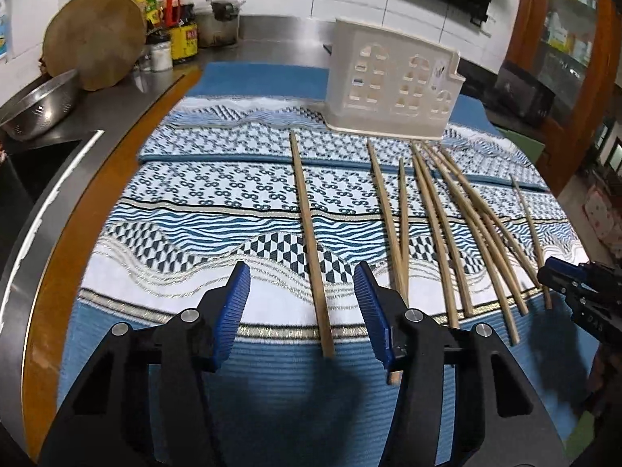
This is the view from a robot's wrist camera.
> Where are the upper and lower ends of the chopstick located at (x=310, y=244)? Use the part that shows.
(x=291, y=131) and (x=329, y=357)
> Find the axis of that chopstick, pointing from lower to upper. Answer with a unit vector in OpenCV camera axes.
(-0.14, -0.82, 0.56)
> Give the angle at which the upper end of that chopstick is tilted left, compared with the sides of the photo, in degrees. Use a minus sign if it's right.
9
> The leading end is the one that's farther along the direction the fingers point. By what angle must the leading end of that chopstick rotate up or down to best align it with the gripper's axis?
turn it down by 33 degrees
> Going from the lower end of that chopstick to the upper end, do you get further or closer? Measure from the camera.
further
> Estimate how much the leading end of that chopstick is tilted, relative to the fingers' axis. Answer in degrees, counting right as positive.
-8
